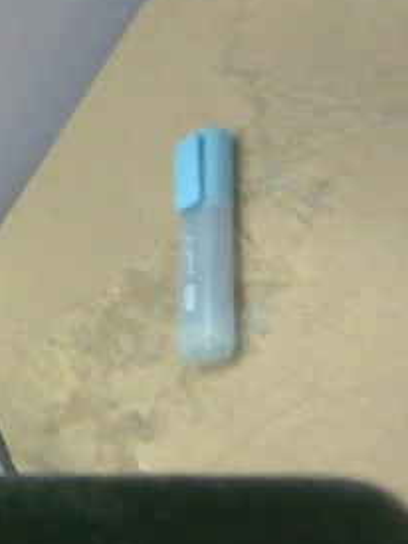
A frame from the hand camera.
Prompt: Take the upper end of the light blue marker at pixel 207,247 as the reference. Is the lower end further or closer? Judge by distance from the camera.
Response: closer

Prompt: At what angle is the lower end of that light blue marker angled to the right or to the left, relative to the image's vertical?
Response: right by 1°

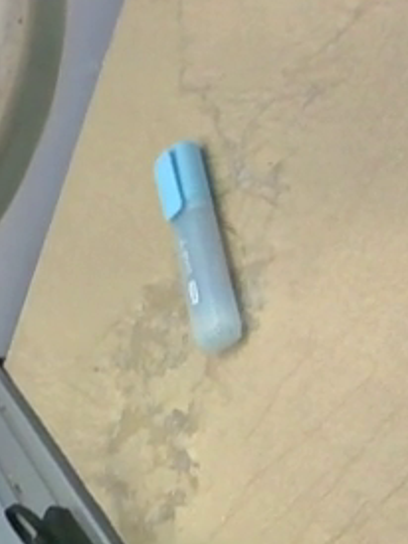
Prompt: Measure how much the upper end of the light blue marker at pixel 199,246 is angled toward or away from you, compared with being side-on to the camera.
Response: away by 32°

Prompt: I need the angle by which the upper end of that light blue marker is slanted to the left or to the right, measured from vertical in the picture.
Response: left by 14°

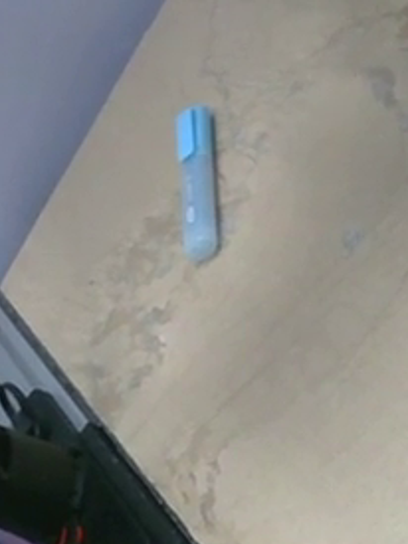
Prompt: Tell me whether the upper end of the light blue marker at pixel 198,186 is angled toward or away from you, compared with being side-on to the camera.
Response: away

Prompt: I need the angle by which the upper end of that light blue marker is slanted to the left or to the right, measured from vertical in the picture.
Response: left by 4°

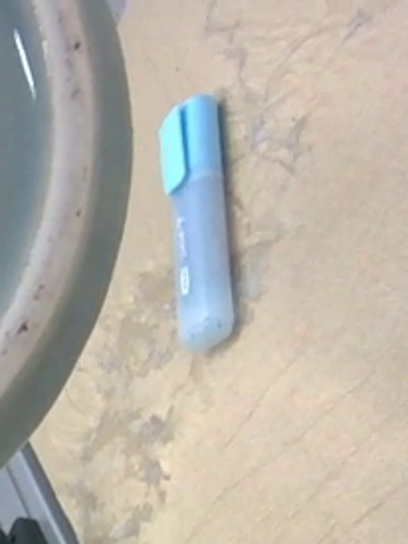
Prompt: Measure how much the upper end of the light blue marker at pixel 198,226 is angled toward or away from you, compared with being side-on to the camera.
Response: away by 33°

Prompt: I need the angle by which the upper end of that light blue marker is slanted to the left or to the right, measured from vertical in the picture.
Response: left by 6°

